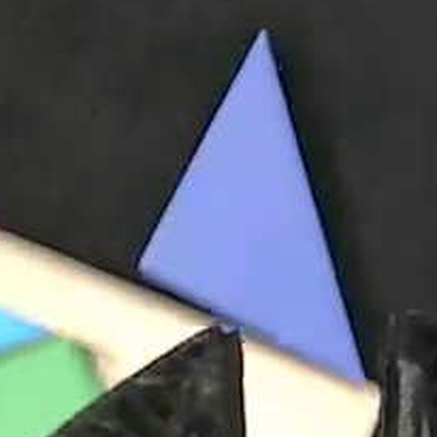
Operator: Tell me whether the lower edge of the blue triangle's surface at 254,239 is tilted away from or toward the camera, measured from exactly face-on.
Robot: away
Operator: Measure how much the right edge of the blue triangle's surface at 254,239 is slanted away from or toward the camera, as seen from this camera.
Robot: 0 degrees
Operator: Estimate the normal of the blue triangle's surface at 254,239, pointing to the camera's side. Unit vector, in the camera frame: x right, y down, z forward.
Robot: (-0.03, 0.15, -0.99)
